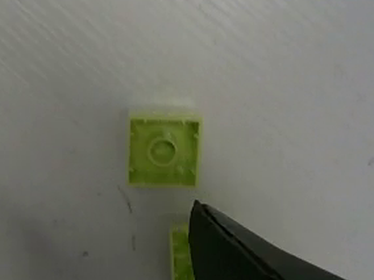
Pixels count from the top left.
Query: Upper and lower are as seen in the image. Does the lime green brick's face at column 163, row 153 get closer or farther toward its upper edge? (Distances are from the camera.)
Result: closer
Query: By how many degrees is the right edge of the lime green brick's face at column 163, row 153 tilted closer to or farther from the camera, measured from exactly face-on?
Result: 2° farther from the camera
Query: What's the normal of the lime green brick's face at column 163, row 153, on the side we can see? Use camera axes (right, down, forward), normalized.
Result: (0.07, 0.20, -0.98)
